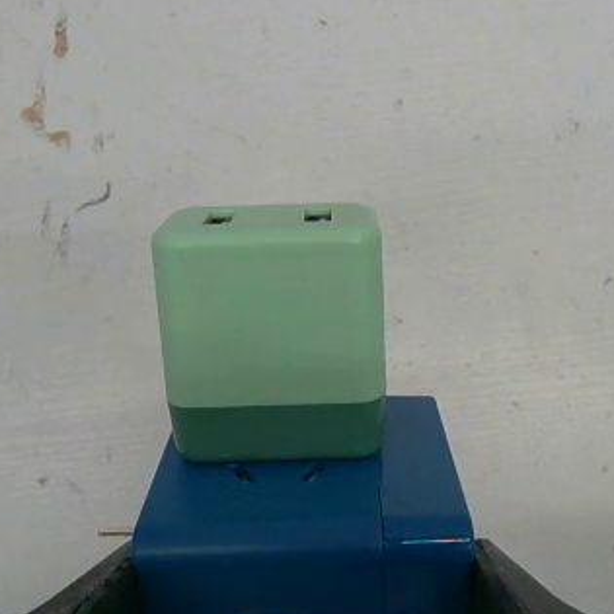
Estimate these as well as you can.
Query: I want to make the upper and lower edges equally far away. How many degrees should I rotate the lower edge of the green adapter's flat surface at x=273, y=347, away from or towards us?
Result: turn it 18° towards us
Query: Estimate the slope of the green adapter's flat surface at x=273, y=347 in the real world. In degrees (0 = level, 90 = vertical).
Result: 30°
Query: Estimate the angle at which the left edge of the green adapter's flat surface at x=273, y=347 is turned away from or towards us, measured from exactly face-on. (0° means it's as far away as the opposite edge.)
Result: 2° away from us
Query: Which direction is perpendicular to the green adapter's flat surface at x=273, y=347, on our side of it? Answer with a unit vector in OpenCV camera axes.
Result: (0.01, 0.25, -0.97)
